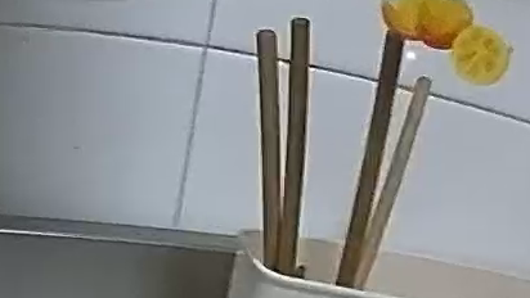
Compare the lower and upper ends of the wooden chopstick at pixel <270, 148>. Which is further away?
the lower end
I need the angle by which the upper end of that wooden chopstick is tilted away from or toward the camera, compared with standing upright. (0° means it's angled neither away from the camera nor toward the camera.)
13° toward the camera
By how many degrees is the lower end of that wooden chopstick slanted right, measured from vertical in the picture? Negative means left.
1
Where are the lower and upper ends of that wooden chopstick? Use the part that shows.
<271, 269> and <267, 28>
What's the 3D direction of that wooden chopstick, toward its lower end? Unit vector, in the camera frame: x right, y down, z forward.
[0.00, 0.92, 0.38]
